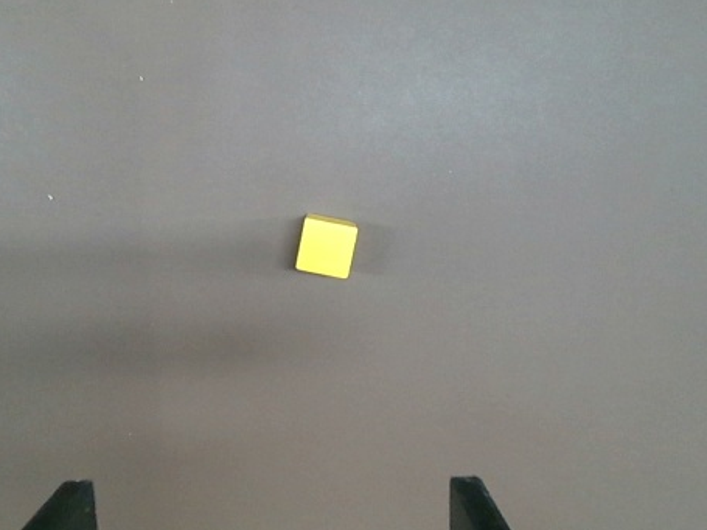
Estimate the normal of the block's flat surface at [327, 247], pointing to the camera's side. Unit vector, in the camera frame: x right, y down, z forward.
[0.02, 0.11, -0.99]
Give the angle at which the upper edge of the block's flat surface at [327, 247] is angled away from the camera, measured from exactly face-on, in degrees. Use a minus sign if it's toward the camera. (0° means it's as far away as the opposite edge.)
-5
